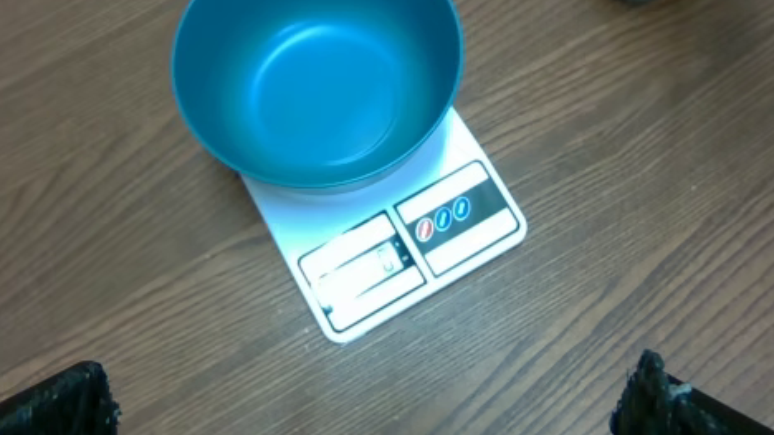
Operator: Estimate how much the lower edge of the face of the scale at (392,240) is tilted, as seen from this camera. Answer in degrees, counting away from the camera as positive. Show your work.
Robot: Normal (right, down, forward): [0.01, -0.20, -0.98]
Result: -9
